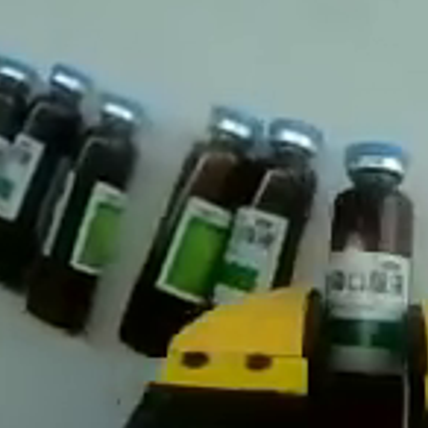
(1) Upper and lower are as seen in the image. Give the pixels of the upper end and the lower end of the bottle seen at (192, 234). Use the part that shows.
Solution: (246, 114) and (142, 353)
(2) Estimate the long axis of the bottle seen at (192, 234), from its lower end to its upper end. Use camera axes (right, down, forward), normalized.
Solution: [0.41, -0.91, 0.05]
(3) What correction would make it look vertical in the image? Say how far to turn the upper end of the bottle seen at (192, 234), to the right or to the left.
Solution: Turn it 23 degrees left
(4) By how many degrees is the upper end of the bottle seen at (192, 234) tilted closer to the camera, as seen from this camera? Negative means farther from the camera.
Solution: -1
